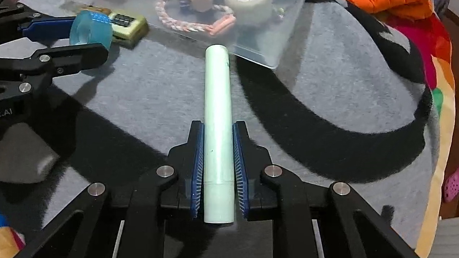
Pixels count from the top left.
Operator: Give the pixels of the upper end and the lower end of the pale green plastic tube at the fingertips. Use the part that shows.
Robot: (215,45) and (221,224)
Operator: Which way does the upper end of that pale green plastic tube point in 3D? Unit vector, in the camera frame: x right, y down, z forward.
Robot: [-0.05, -0.93, 0.36]
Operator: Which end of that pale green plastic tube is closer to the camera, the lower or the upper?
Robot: lower
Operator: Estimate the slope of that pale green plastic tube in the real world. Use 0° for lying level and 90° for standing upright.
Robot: 1°
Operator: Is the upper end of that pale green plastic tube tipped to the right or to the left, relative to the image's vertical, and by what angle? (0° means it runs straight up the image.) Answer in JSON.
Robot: {"direction": "left", "degrees": 2}
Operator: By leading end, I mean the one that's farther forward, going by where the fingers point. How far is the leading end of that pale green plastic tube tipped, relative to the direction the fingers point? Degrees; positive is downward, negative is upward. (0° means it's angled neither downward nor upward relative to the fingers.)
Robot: -40
